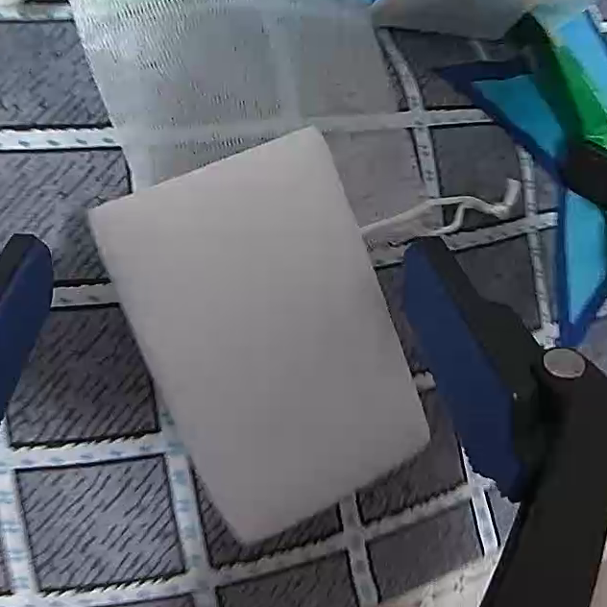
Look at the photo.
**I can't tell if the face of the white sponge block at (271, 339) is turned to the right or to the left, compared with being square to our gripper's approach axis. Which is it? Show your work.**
Normal (right, down, forward): x=0.35, y=0.15, z=-0.92
Fingers: x=-0.13, y=-0.58, z=0.80
Result: to the right

